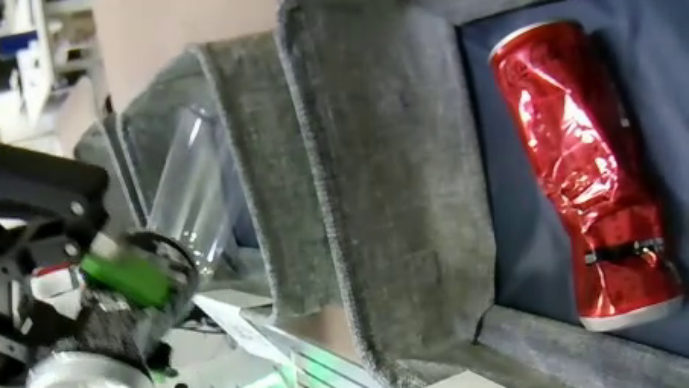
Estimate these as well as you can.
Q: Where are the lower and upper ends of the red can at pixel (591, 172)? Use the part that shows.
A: (636, 324) and (525, 27)
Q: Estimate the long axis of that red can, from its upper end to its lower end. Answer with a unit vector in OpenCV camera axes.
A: (0.34, 0.92, -0.17)
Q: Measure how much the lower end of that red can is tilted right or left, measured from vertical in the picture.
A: 20° right.
